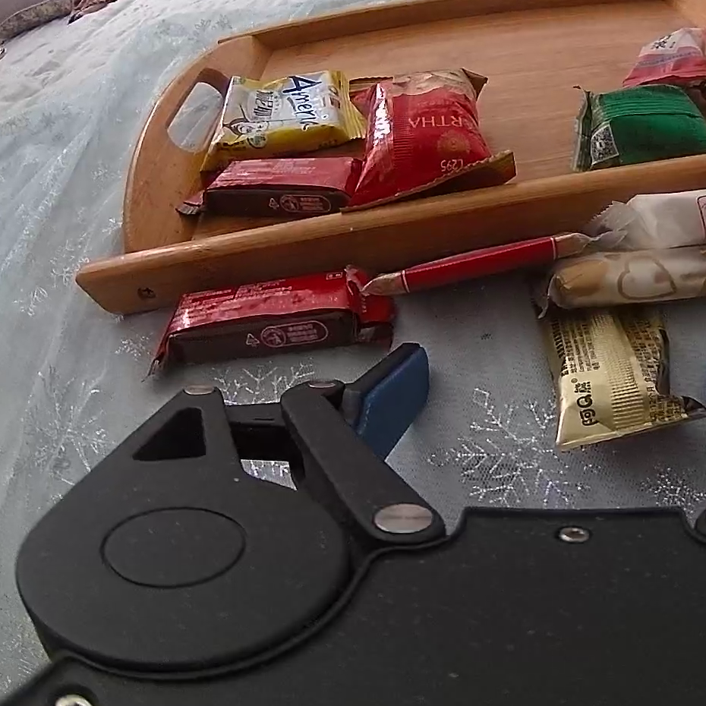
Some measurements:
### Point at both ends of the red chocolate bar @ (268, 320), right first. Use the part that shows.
(393, 297) and (146, 341)

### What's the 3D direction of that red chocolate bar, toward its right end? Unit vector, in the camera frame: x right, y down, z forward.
(0.97, -0.19, -0.17)

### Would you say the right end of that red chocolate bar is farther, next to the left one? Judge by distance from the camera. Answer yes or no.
no

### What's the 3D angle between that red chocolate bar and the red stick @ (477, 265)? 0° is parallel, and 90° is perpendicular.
10°

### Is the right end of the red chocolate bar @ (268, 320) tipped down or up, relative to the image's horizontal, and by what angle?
10° up

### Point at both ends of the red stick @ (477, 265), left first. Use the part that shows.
(361, 292) and (594, 238)

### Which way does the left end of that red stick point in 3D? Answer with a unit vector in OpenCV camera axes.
(-0.92, 0.20, 0.34)

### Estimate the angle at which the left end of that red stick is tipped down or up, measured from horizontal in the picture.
13° down

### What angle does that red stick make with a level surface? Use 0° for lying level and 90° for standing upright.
7°

